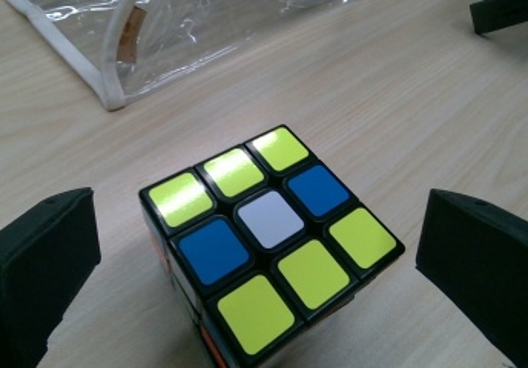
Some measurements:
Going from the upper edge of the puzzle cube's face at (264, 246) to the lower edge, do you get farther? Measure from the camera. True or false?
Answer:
false
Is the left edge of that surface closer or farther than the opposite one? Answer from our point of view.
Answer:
closer
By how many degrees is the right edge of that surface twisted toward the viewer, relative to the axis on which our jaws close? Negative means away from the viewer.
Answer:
-5
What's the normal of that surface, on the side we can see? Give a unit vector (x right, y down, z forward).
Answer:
[0.17, -0.51, -0.84]
